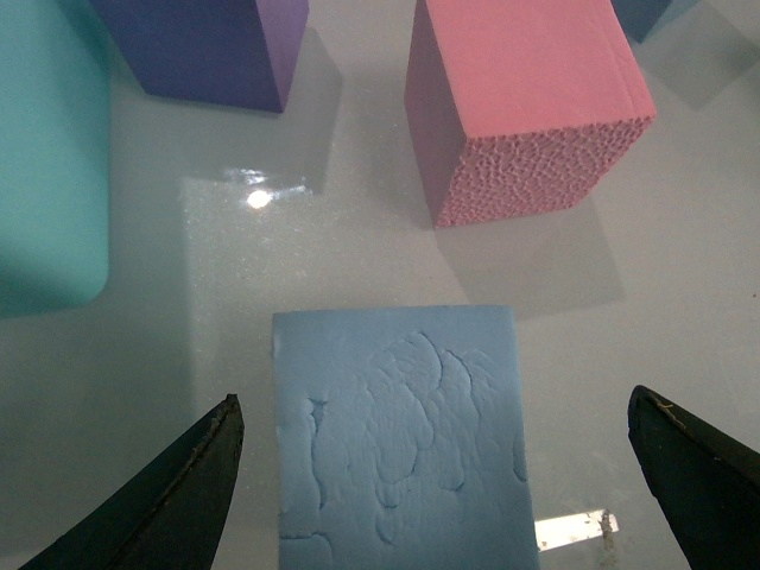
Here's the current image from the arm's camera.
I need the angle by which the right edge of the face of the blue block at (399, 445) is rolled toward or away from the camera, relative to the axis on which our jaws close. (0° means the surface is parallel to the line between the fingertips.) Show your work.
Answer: Normal (right, down, forward): (0.04, -0.33, -0.94)
Line between the fingertips: (1.00, 0.02, 0.02)
Result: 1° away from the camera
